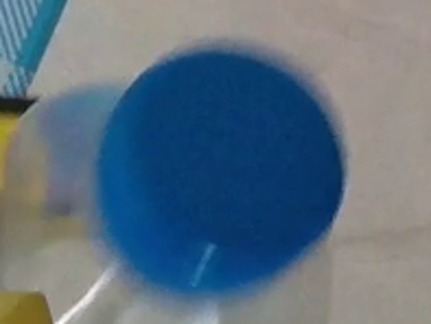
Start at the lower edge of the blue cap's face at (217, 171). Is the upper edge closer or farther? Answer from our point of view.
Farther.
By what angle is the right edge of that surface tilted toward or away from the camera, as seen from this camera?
Away from the camera by 7 deg.
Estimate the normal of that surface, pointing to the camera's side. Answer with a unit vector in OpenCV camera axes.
x=0.12, y=-0.32, z=-0.94
